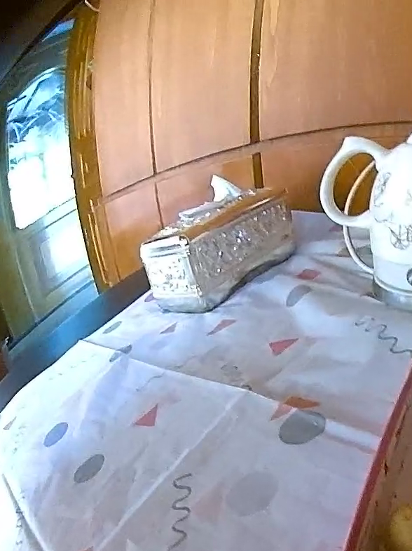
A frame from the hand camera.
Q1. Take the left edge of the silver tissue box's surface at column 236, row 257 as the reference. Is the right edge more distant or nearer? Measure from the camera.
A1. more distant

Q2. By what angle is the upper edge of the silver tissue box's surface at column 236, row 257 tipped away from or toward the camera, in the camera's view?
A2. toward the camera by 2 degrees

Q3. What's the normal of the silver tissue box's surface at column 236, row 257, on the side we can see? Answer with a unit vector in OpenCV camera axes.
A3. (0.56, 0.03, -0.83)

